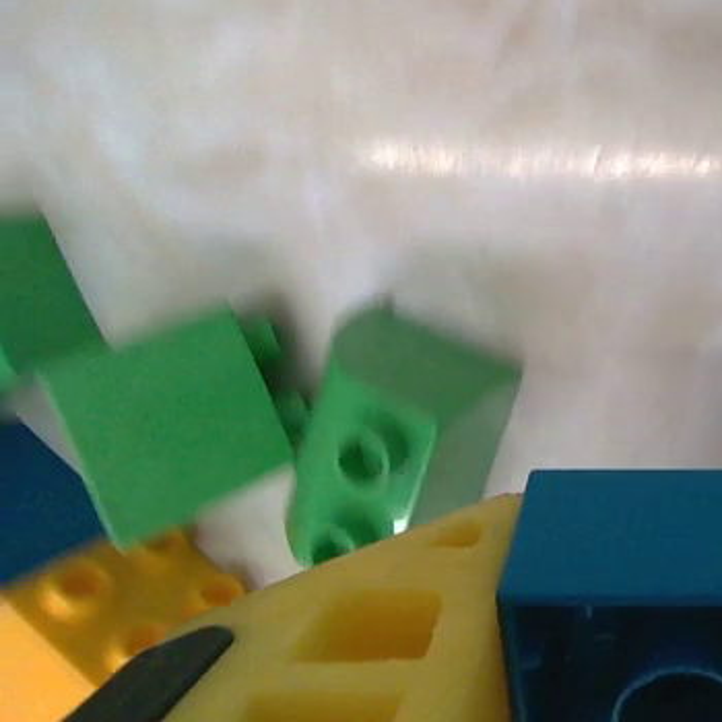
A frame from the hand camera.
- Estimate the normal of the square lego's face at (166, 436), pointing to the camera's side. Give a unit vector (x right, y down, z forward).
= (0.11, 0.01, -0.99)
